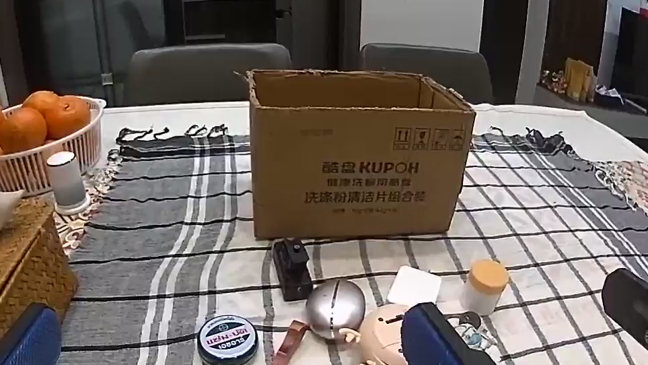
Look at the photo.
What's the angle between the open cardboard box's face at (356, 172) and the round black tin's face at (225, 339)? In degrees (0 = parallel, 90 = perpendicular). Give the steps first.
Normal (right, down, forward): [0.16, 0.50, -0.85]
Other normal: [0.07, -0.86, -0.50]
Result: 89°

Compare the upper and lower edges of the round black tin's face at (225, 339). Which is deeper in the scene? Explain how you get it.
Normal (right, down, forward): [0.07, -0.86, -0.50]
Result: the upper edge

